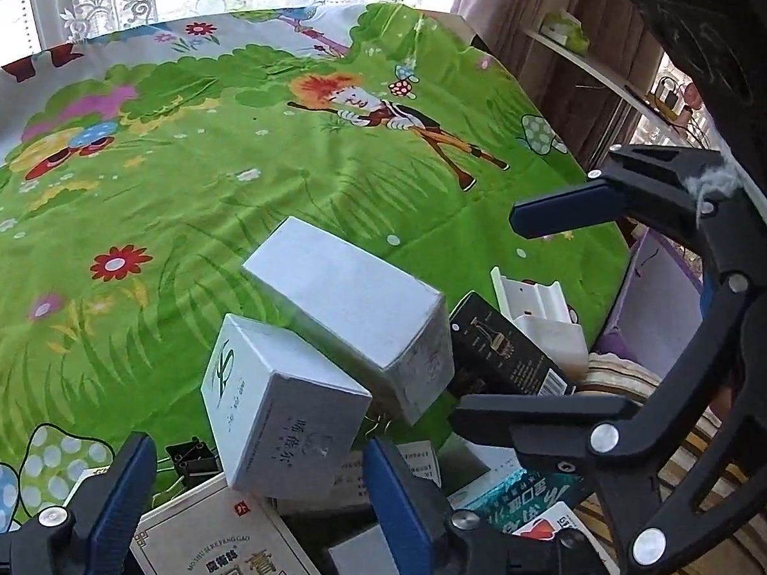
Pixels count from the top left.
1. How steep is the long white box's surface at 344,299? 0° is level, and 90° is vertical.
31 degrees
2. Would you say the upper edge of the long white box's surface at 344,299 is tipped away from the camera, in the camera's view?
yes
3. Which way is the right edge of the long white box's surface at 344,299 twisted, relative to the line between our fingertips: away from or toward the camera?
toward
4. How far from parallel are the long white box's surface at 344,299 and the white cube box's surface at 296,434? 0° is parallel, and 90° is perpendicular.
59 degrees
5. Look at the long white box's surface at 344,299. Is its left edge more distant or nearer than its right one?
more distant
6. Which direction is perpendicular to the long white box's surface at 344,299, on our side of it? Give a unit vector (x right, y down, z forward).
x=-0.25, y=-0.54, z=-0.80
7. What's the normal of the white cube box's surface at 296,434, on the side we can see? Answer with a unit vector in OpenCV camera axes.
x=0.47, y=0.13, z=-0.88
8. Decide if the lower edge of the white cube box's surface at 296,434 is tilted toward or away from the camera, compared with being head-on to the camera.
away
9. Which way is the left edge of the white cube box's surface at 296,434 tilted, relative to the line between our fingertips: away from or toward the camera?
toward
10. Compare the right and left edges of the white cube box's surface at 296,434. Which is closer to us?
left
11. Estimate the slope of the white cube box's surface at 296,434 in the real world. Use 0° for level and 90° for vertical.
46 degrees
